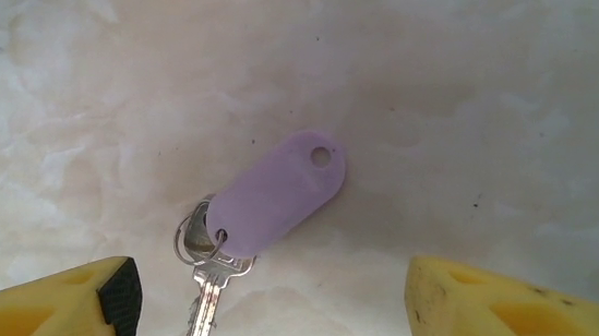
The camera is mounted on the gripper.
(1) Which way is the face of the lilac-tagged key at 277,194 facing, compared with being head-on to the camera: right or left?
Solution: left
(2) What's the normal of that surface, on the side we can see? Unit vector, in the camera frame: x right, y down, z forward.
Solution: [-0.30, 0.02, -0.95]
